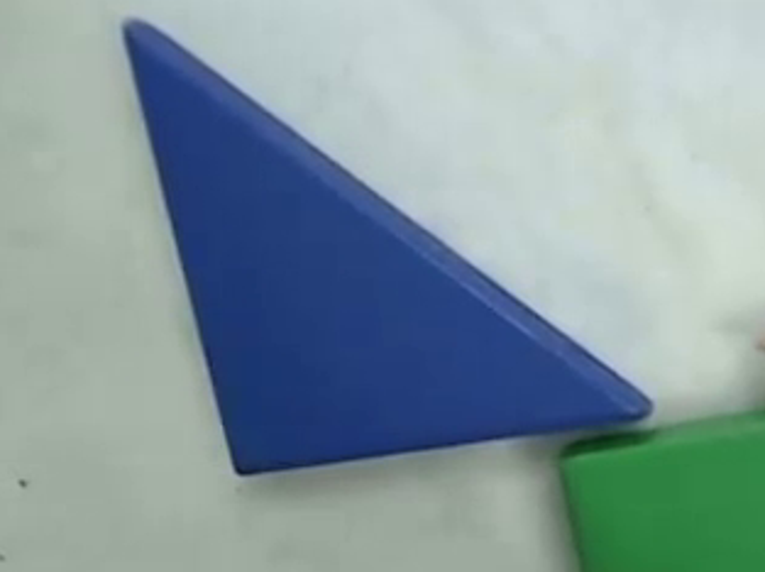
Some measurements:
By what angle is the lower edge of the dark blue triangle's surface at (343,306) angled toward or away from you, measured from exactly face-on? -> Away from me by 7°.
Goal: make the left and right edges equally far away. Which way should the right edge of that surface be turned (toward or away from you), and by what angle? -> Turn it away from me by 21°.
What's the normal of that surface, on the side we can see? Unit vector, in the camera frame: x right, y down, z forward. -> (-0.33, 0.10, -0.94)
